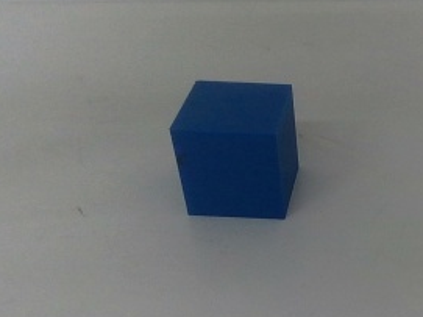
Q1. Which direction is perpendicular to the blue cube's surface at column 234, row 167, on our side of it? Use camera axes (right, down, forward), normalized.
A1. x=-0.19, y=0.59, z=-0.79

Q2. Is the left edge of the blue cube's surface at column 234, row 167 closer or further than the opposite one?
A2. further

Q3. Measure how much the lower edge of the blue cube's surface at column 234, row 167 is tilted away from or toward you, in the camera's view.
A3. 37° away

